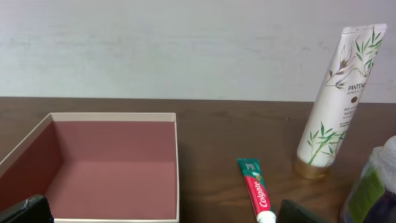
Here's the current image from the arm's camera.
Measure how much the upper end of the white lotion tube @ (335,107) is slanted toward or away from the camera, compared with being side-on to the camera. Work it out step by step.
Ends: upper (367,23); lower (307,177)
Axis, lower to upper (right, down, forward): x=0.06, y=-0.90, z=-0.42
Result: 21 degrees toward

